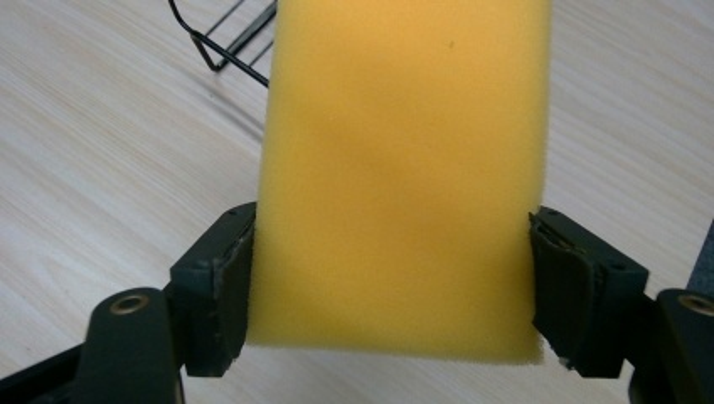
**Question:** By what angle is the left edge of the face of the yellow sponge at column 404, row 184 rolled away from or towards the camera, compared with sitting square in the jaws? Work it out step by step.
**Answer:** Normal (right, down, forward): x=0.01, y=-0.05, z=-1.00
Line between the fingertips: x=1.00, y=0.01, z=0.01
Result: 0 deg.

